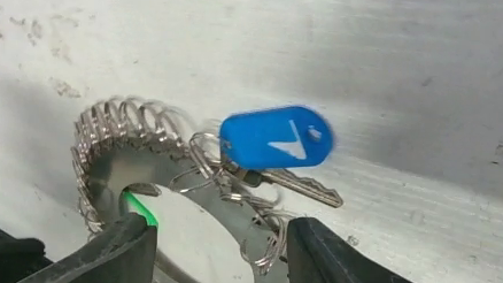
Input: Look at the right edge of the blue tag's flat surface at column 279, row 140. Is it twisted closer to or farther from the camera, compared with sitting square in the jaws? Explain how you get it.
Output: Normal (right, down, forward): [-0.55, 0.55, -0.63]
Line between the fingertips: [1.00, 0.00, 0.05]
Result: Closer to the camera.
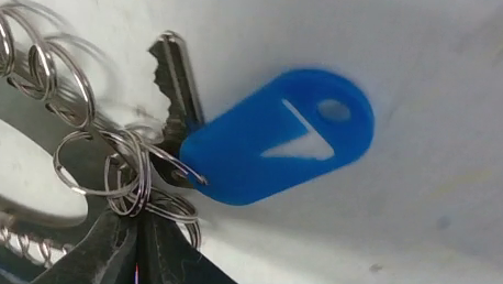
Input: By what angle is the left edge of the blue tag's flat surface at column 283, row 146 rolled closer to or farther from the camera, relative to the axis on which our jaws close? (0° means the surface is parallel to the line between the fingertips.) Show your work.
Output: Normal (right, down, forward): [-0.29, 0.72, -0.63]
Line between the fingertips: [0.98, 0.00, 0.22]
Result: Farther from the camera by 25°.
